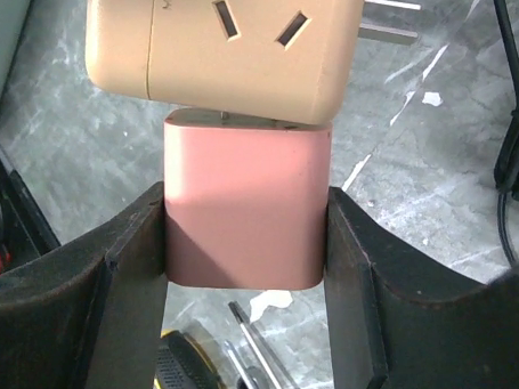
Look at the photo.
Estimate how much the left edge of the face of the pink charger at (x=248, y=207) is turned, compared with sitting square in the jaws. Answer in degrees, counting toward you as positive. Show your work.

Normal (right, down, forward): x=-0.04, y=0.27, z=-0.96
Line between the fingertips: x=1.00, y=0.00, z=-0.03
Result: -1

